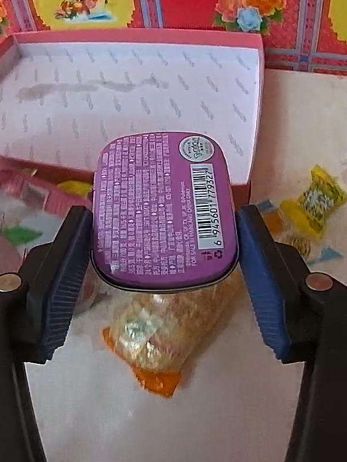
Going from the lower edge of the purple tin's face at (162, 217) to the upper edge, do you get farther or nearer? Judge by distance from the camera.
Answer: Farther.
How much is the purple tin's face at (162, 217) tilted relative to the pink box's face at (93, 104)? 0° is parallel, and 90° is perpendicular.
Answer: 9°.
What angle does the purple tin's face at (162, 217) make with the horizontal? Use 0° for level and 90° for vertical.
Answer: 10°.
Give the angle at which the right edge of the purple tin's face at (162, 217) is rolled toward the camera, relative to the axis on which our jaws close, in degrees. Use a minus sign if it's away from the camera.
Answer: 3
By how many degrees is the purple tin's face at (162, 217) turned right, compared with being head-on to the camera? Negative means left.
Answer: -3
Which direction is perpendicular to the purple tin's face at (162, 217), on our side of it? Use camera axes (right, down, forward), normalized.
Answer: x=-0.03, y=-0.34, z=-0.94
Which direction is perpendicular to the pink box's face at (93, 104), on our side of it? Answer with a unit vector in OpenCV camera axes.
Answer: x=-0.10, y=-0.47, z=-0.88
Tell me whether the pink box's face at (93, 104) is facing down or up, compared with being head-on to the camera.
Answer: Up.
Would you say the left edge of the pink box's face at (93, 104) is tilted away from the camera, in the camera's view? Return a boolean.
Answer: True
